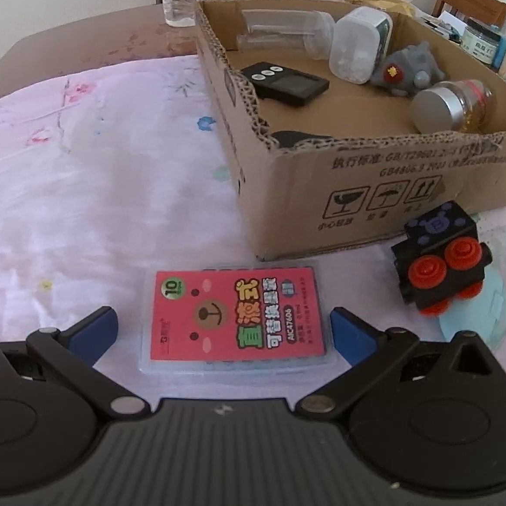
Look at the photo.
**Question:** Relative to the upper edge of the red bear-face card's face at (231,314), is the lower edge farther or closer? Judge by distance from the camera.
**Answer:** closer

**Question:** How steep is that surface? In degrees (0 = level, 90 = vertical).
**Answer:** 3 degrees

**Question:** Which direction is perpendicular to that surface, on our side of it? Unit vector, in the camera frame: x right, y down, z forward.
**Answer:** x=0.05, y=-0.49, z=-0.87

